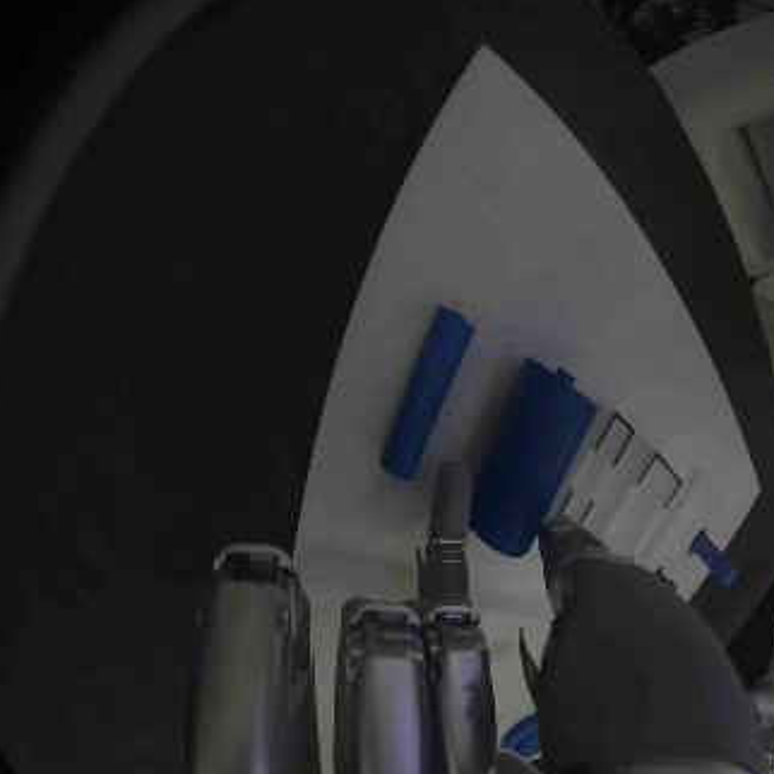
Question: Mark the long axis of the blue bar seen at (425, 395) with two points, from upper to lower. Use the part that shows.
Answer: (459, 314) and (394, 476)

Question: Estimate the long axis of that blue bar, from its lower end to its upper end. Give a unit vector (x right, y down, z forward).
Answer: (0.39, -0.90, -0.19)

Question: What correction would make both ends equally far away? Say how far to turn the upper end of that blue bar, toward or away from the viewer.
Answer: Turn it 10 deg away from the viewer.

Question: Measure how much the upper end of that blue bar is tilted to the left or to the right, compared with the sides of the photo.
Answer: 22 deg right.

